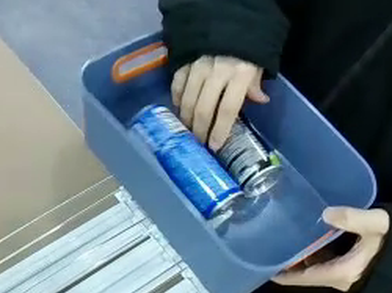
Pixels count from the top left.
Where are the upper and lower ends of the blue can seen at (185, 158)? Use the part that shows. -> (143, 108) and (226, 209)
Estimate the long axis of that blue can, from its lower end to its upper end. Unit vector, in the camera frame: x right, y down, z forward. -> (-0.58, -0.70, 0.42)
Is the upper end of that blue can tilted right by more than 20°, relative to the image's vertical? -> Nope.
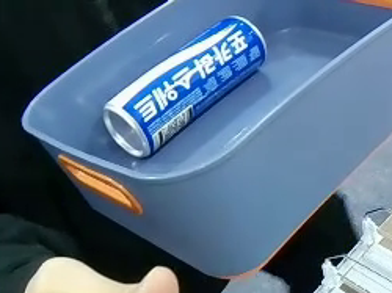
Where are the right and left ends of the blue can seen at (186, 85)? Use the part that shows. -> (261, 34) and (114, 140)
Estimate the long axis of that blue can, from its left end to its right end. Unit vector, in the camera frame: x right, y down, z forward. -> (0.70, -0.58, 0.42)
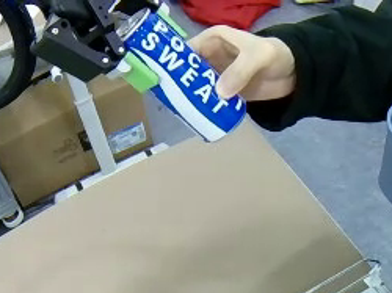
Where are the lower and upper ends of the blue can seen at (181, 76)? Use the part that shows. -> (224, 135) and (138, 17)
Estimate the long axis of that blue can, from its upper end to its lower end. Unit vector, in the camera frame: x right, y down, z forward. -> (0.54, 0.71, 0.44)
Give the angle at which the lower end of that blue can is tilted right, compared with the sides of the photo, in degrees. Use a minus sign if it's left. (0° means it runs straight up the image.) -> 36
